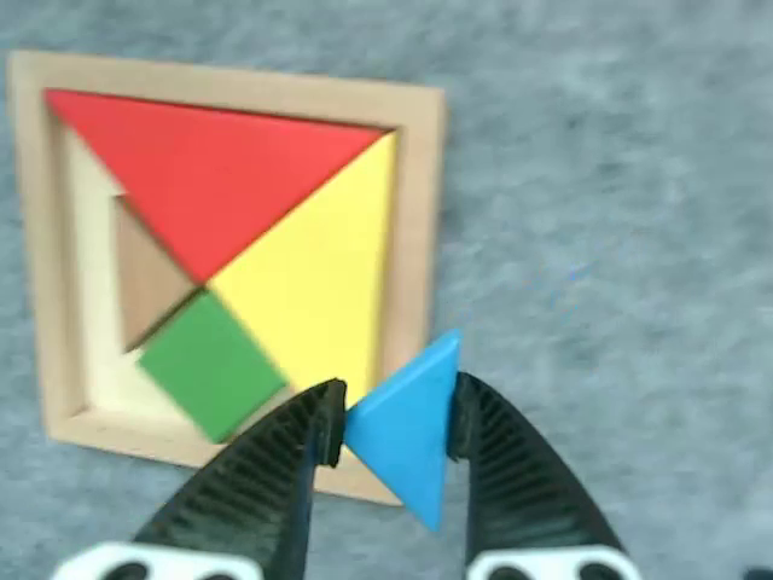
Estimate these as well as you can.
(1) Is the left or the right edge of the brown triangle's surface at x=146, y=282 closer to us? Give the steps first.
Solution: Normal (right, down, forward): [-0.24, 0.22, -0.95]
Result: right
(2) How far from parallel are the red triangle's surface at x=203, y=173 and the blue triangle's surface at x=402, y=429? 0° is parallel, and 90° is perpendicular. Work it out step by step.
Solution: Normal (right, down, forward): [-0.19, 0.21, -0.96]
Other normal: [0.11, 0.17, -0.98]
Result: 17 degrees
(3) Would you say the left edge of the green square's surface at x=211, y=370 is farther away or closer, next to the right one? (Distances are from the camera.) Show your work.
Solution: Normal (right, down, forward): [-0.18, 0.23, -0.96]
Result: farther away
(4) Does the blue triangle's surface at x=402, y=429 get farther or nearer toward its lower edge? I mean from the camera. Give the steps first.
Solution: Normal (right, down, forward): [0.11, 0.17, -0.98]
Result: farther
